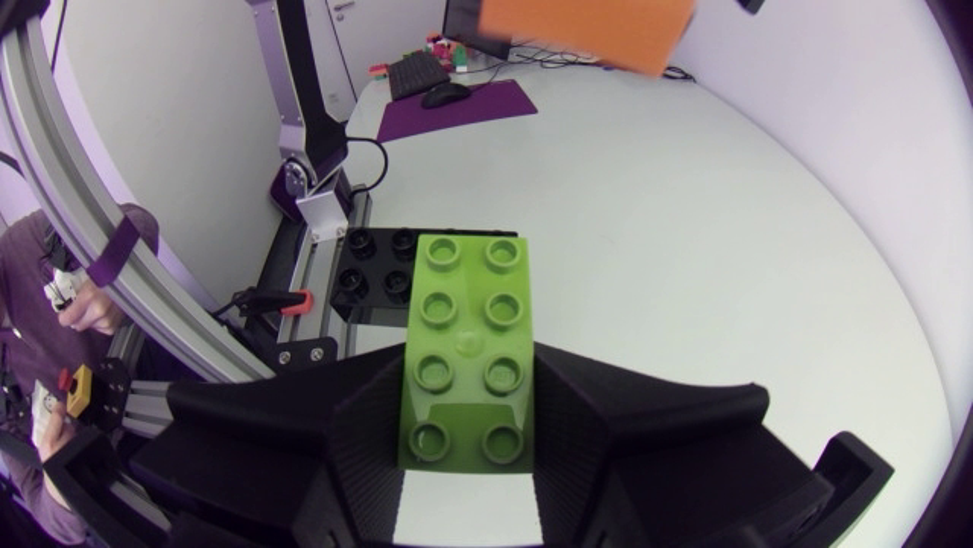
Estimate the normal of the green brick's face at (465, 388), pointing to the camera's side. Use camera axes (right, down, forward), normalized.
[-0.01, -0.38, -0.92]
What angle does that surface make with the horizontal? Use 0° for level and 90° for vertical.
18 degrees.
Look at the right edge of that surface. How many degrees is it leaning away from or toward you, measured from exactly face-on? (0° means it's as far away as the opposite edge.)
4 degrees toward me.
